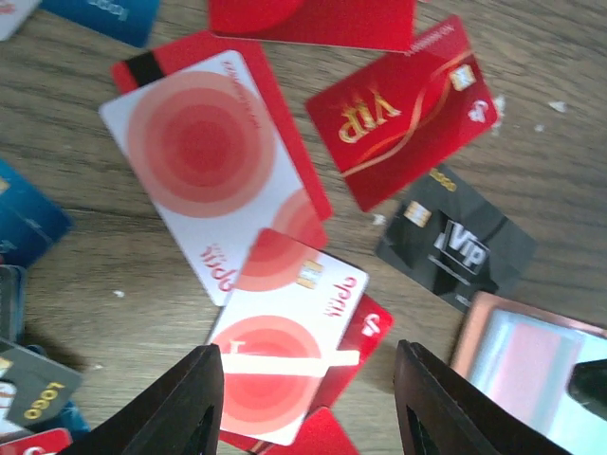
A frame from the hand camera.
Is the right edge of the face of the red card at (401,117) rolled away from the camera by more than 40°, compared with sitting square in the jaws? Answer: No
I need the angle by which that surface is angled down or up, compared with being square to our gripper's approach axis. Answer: Up by 17°
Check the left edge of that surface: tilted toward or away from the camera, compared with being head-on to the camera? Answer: Toward the camera
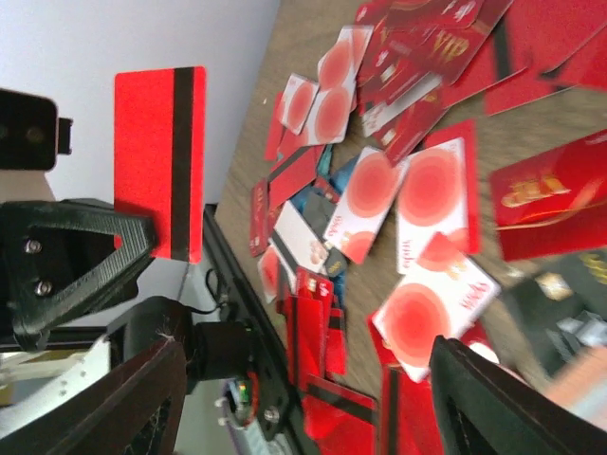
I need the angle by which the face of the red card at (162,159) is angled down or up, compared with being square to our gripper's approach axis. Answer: Up by 20°
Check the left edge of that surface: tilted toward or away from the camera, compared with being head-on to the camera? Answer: Away from the camera
